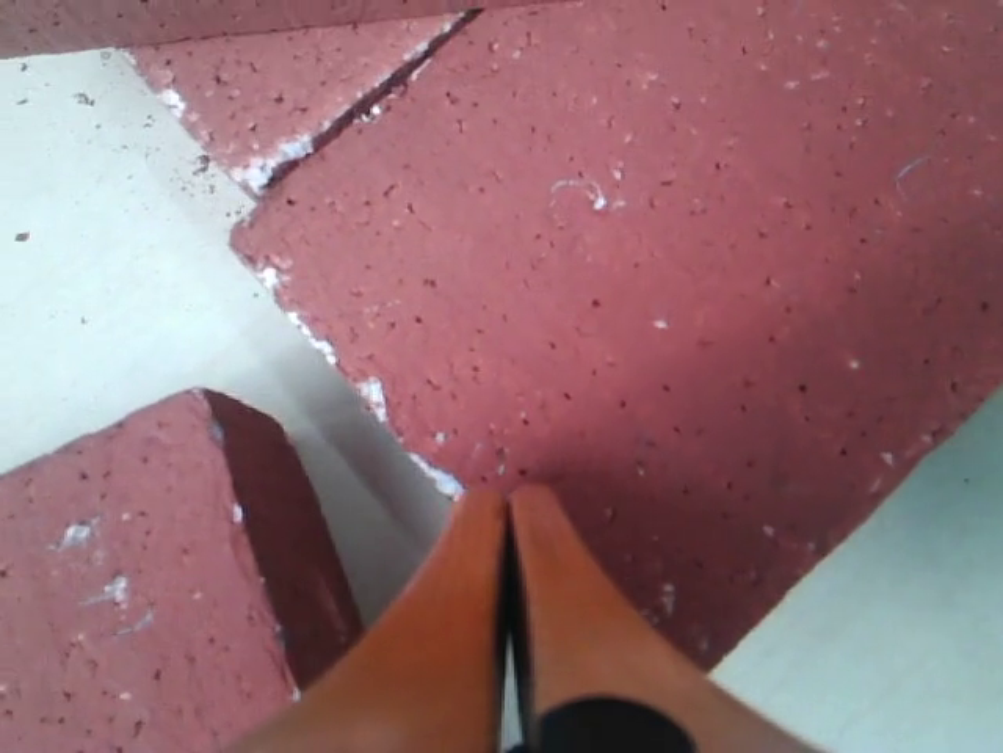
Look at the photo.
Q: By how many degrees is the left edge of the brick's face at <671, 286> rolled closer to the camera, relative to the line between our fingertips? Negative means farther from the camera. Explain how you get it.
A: Normal (right, down, forward): x=-0.11, y=-0.22, z=-0.97
Line between the fingertips: x=1.00, y=0.00, z=0.00
Result: -7
